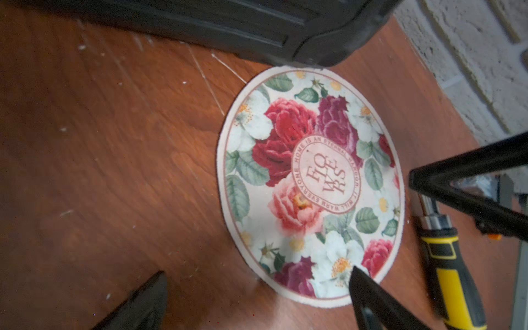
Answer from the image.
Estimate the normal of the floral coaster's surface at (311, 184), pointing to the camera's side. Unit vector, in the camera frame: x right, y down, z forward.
(0.38, -0.22, -0.90)
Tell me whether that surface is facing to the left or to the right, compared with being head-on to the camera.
right
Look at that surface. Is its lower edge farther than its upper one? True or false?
false
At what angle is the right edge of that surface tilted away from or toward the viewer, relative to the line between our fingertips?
away by 21°
